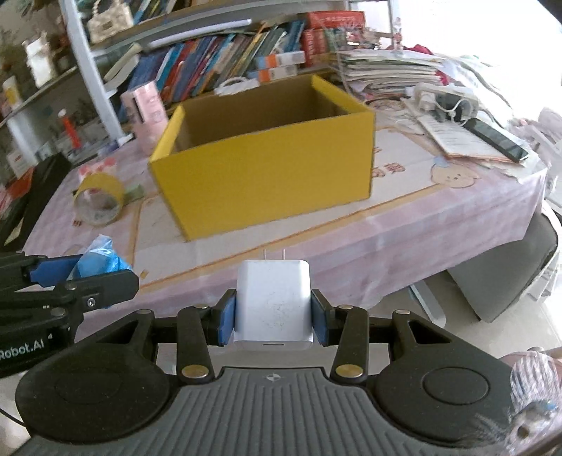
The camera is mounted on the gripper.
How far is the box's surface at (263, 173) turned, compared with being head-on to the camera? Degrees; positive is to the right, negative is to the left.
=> 9
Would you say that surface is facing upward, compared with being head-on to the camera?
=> no
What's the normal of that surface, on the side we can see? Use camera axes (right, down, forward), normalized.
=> (0.19, 0.69, -0.70)
